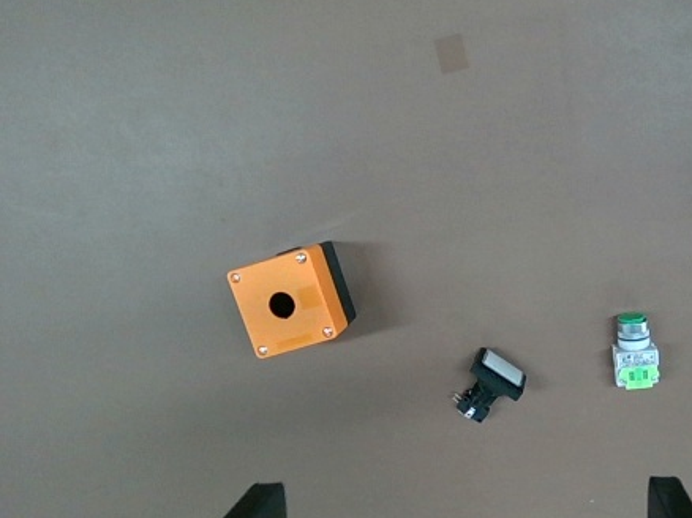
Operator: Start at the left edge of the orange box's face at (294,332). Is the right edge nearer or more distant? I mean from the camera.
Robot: nearer
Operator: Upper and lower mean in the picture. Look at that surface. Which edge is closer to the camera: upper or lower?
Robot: upper
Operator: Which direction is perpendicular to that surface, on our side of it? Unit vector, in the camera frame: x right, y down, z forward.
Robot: [-0.28, 0.17, -0.95]
